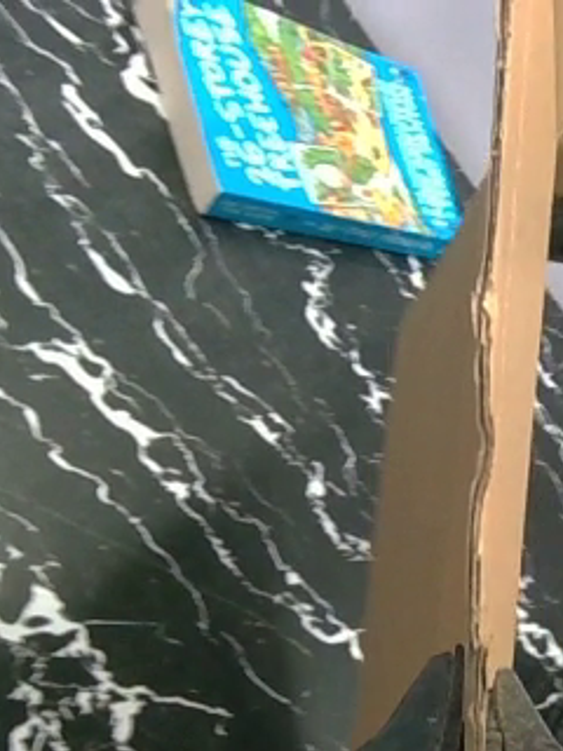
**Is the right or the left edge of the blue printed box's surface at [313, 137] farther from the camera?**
the right edge

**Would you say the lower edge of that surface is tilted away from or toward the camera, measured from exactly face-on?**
toward the camera

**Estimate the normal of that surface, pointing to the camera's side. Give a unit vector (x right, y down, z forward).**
(0.58, -0.40, -0.71)

